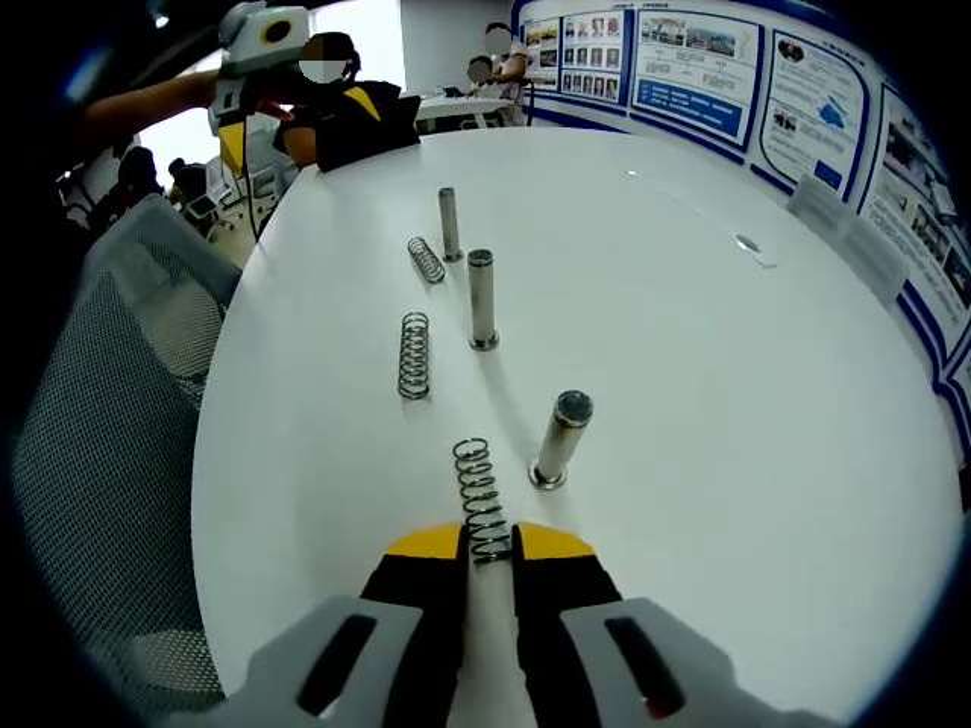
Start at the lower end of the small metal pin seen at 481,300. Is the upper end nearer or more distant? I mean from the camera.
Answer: Nearer
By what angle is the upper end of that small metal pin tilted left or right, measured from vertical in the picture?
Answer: 3° left
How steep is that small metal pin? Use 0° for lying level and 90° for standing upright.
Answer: 89°
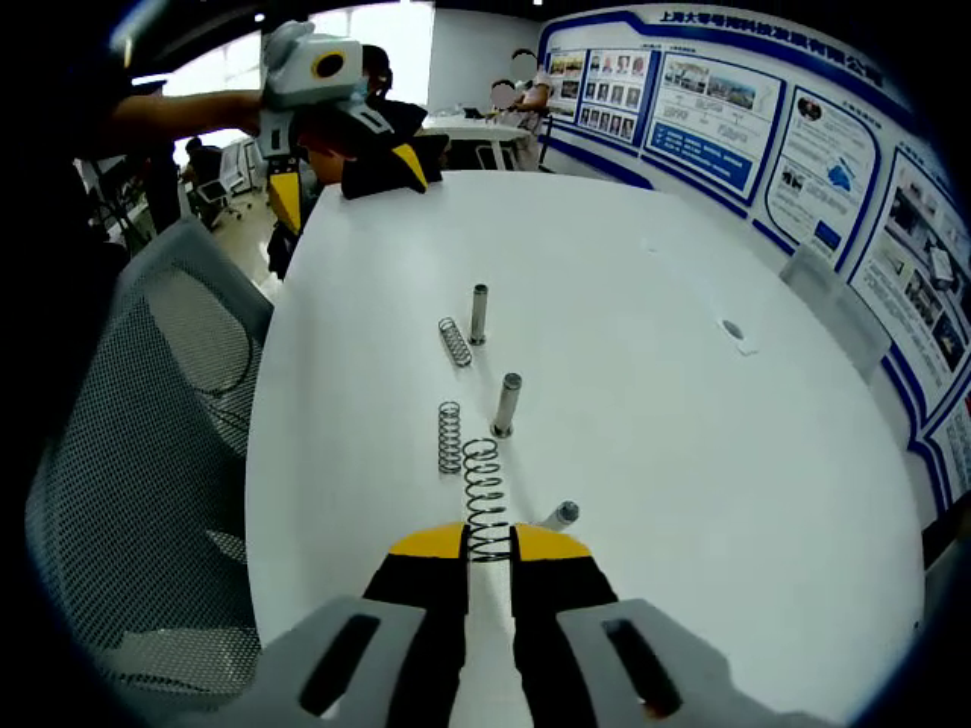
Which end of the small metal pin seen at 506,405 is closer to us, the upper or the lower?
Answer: The upper end
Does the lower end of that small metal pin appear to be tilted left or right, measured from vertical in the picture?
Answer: Left
